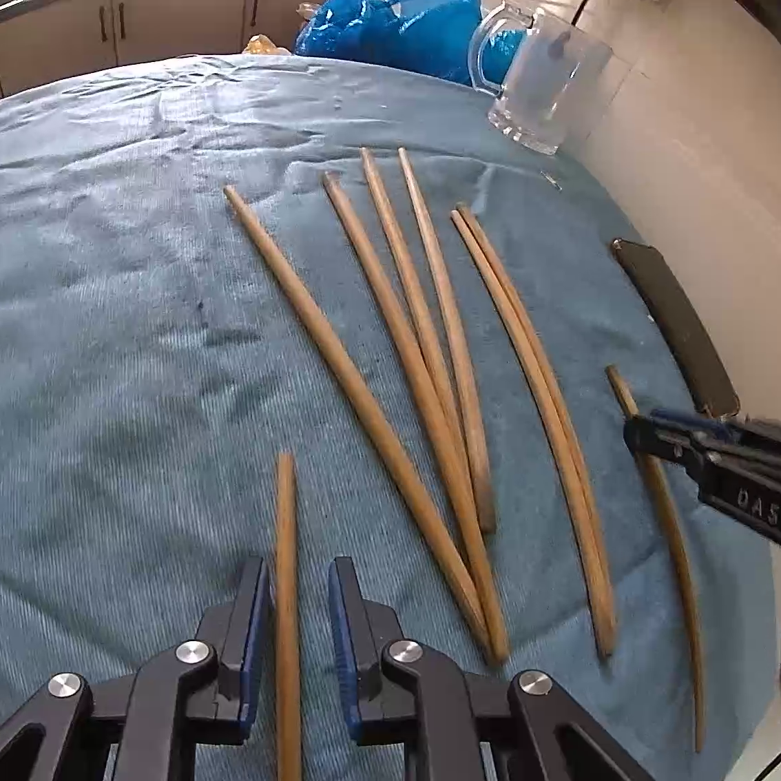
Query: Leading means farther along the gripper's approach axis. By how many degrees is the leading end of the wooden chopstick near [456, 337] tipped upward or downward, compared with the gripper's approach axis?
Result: Up by 56 degrees.
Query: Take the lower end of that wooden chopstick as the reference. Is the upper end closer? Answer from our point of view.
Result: Nope.
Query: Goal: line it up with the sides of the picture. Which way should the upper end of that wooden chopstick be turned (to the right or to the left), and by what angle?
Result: Turn it right by 13 degrees.
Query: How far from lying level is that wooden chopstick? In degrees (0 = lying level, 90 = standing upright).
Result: 0 degrees.
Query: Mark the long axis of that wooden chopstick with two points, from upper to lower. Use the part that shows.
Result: [398, 148] and [487, 533]
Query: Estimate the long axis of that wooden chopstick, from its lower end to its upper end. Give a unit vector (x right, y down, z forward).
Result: [-0.09, -0.88, 0.47]
